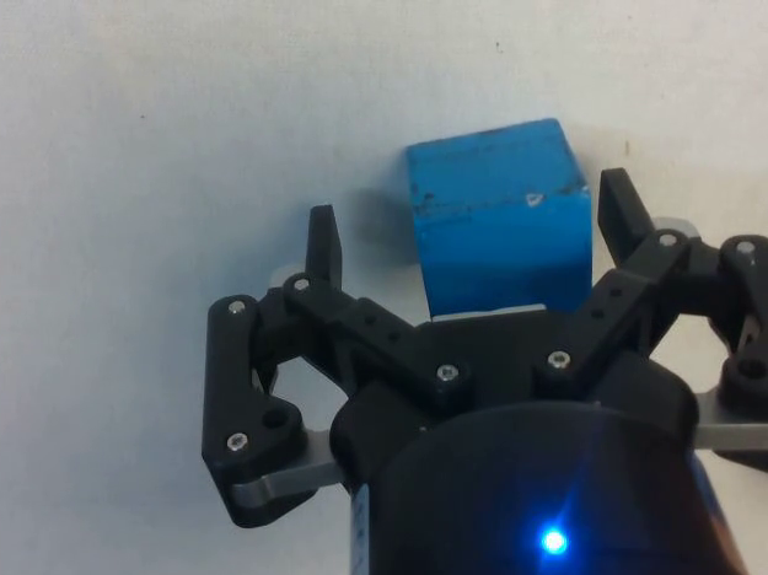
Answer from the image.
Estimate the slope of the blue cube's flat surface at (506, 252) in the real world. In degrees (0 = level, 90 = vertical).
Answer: 3 degrees.
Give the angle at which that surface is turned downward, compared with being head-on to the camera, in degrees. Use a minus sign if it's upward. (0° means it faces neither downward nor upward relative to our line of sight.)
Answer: 32
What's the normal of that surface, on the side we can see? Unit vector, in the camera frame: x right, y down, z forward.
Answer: [0.00, 0.57, -0.82]
